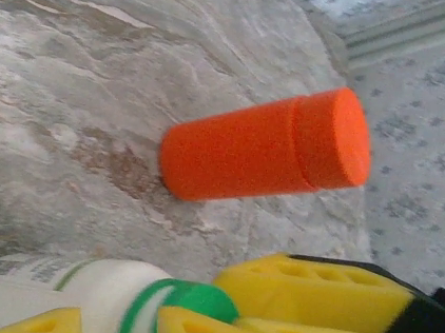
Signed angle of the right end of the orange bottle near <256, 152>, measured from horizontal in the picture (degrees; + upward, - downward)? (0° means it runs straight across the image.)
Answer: 8
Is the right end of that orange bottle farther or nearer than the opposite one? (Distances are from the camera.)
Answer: nearer
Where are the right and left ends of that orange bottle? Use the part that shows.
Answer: <369, 137> and <159, 165>
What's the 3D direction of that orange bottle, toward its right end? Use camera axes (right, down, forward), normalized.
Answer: (0.84, -0.10, -0.53)
